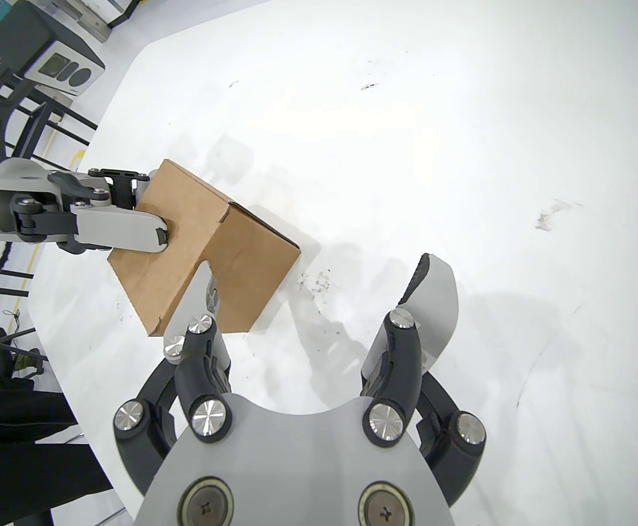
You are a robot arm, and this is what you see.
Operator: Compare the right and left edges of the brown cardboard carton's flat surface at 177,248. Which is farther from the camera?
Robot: The left edge
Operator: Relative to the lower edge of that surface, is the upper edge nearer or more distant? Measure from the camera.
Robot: More distant
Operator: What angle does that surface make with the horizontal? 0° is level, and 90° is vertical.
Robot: 1°
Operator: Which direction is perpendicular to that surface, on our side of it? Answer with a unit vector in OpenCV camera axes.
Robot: (-0.41, -0.21, -0.89)
